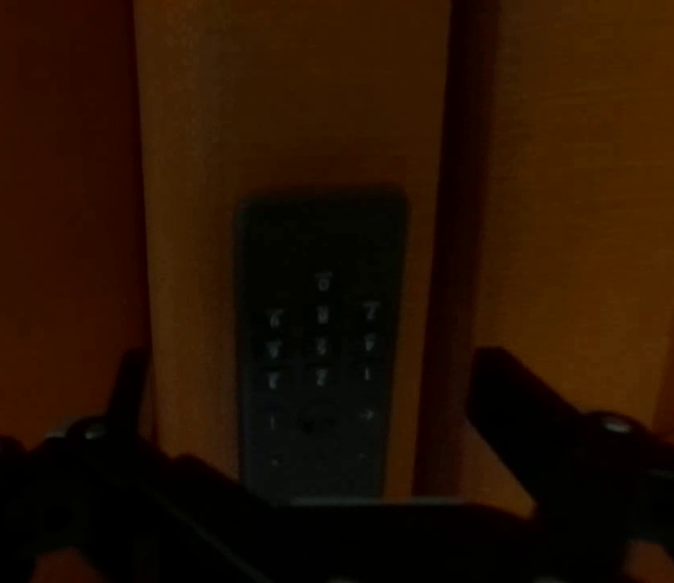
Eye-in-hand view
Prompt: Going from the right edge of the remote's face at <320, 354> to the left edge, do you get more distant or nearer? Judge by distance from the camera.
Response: Nearer

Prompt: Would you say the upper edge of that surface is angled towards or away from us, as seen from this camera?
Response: Towards us

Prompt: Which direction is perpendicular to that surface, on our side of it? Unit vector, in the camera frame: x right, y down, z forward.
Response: [0.29, 0.31, -0.90]

